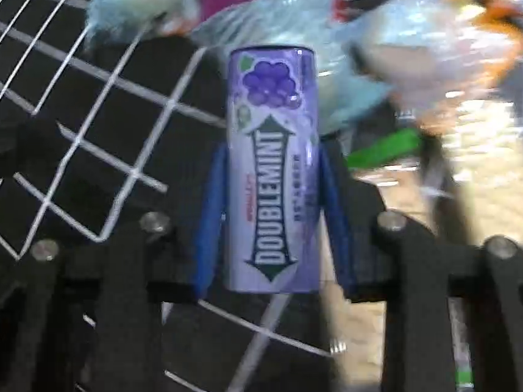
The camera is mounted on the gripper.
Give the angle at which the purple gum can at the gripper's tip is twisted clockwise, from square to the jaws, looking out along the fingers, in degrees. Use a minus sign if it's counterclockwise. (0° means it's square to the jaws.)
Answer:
-2
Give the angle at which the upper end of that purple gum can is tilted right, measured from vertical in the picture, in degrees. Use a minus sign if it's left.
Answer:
-1
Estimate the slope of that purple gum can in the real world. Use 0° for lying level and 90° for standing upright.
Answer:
9 degrees
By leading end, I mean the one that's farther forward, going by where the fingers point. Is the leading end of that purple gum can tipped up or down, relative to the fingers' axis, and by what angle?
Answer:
52 degrees up
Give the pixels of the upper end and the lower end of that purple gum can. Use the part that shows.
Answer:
column 268, row 46 and column 274, row 293
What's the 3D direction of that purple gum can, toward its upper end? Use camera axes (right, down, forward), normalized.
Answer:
x=-0.02, y=-1.00, z=0.02
